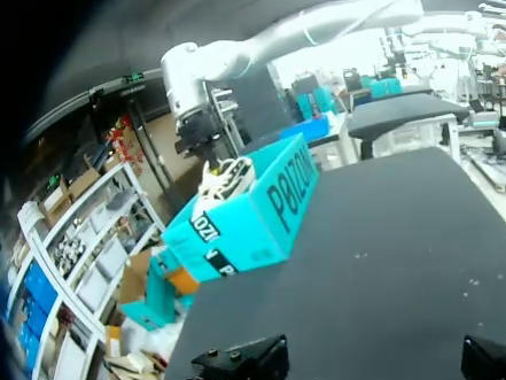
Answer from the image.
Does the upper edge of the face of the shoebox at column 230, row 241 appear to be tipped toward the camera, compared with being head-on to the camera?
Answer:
yes
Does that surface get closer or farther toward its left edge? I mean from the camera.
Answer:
farther
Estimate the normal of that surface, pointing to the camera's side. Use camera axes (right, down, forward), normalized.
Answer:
[-0.35, 0.45, -0.82]
